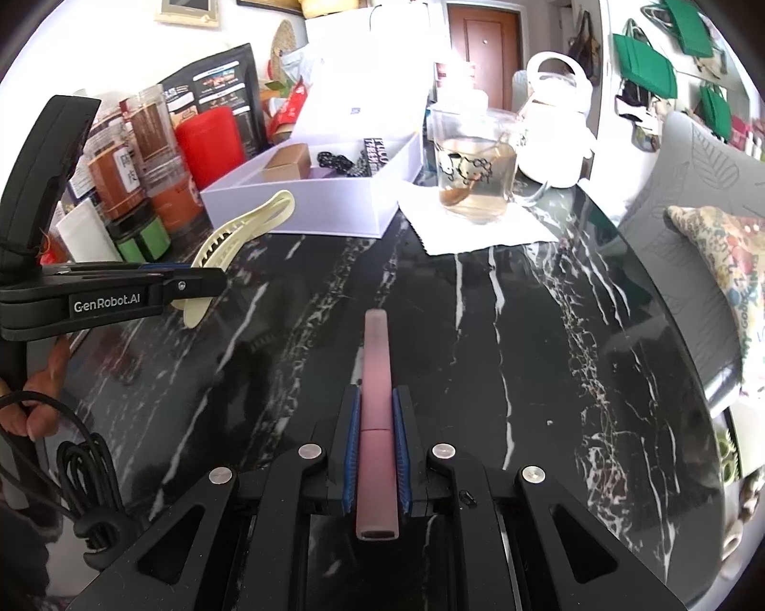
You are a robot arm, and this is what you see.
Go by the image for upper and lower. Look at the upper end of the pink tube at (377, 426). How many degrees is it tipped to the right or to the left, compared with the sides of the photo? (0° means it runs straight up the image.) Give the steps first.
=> Ends: upper (376, 309); lower (378, 541)
Result: Left by 1°
